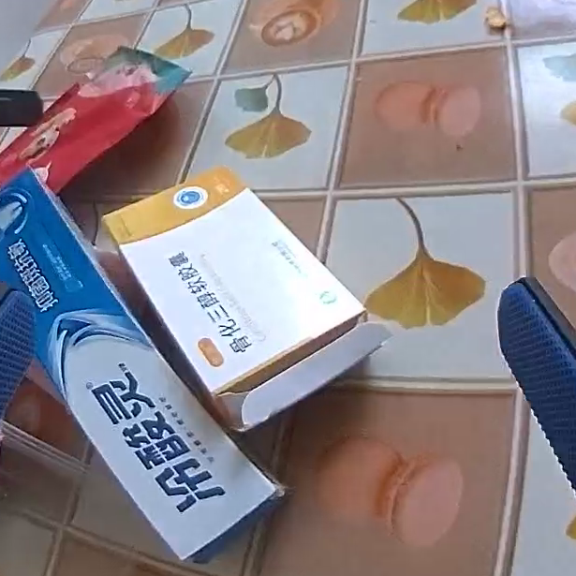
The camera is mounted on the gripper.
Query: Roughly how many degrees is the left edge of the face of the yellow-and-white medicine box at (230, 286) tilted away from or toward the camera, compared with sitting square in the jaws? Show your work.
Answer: Normal (right, down, forward): [-0.05, -0.62, -0.78]
Line between the fingertips: [1.00, 0.00, 0.03]
Result: 4 deg away from the camera.
